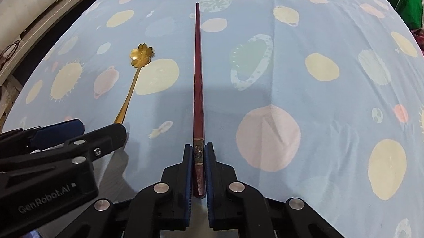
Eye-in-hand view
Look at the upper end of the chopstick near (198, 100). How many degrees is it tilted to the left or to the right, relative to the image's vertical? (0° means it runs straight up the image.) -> 1° left
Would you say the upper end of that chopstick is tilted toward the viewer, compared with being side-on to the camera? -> no
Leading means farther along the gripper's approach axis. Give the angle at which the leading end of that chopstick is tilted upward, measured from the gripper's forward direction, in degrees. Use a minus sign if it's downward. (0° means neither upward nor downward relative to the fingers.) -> 38
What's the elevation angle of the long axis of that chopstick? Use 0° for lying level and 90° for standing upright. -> 3°
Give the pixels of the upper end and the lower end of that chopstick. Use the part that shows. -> (197, 2) and (199, 198)
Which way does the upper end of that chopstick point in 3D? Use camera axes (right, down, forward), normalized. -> (-0.05, -0.85, 0.53)
